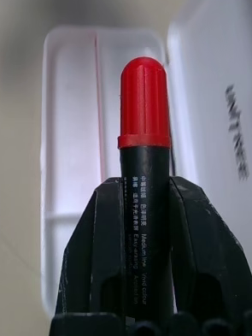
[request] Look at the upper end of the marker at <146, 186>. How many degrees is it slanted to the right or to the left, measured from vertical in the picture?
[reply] 0 degrees
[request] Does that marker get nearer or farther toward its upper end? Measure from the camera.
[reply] farther
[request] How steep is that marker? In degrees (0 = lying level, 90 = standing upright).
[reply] 8 degrees
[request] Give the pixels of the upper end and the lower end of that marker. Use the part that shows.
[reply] <147, 57> and <145, 320>
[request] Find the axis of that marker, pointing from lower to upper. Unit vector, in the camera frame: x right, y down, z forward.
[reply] [0.02, -0.98, 0.18]
